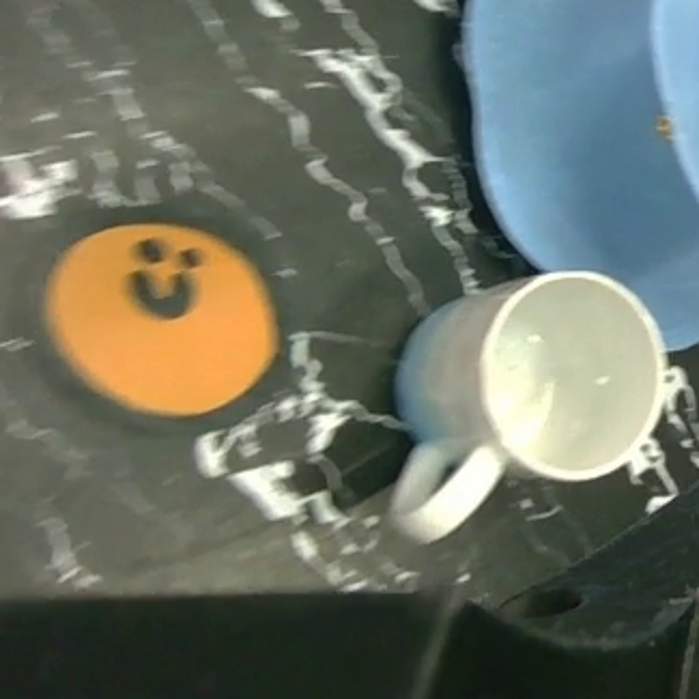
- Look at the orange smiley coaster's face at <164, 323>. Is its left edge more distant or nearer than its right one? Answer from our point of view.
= nearer
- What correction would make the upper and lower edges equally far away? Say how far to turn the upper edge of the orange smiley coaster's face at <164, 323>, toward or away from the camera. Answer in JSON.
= {"turn": "toward", "degrees": 5}
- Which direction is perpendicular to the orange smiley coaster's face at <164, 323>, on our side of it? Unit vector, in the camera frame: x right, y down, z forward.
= (0.35, -0.07, -0.93)
